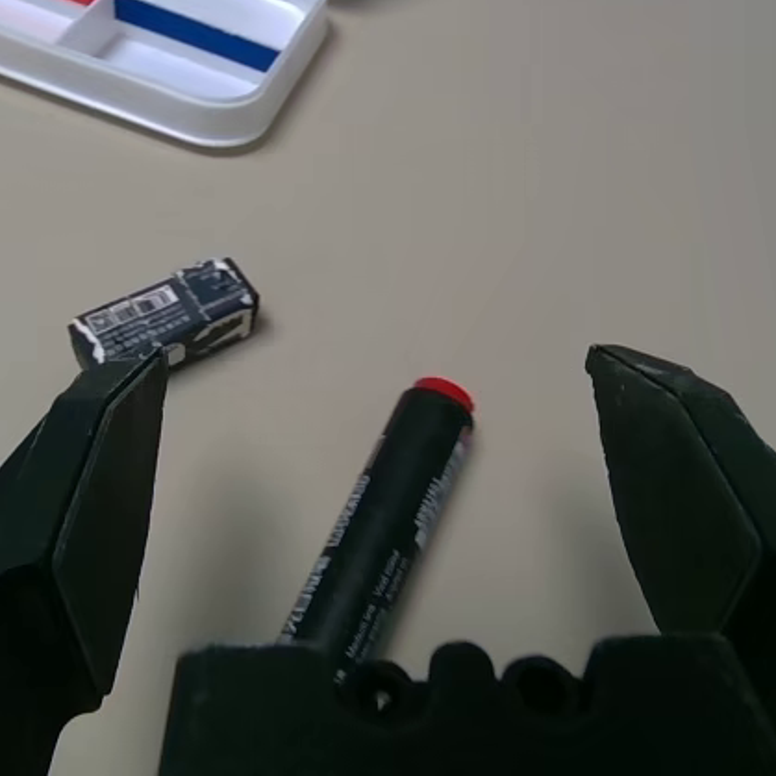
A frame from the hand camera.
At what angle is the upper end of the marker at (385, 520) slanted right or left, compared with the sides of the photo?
right by 24 degrees
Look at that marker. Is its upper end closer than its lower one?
no
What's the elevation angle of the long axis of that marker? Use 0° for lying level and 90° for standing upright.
0 degrees
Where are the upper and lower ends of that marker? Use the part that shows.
(447, 381) and (317, 669)
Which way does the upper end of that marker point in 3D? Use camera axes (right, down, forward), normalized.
x=0.38, y=-0.75, z=0.54
